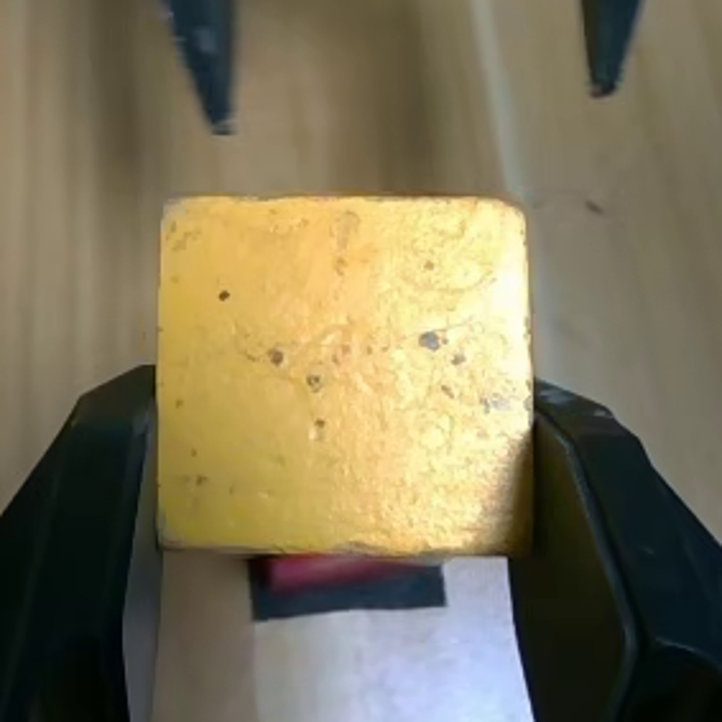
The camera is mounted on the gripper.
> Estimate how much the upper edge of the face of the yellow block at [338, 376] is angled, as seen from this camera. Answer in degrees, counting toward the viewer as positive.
-8
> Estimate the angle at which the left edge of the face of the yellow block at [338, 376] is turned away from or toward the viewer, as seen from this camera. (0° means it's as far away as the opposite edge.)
toward the viewer by 5 degrees
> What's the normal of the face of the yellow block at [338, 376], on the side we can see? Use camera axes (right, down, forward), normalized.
[0.10, -0.15, -0.98]
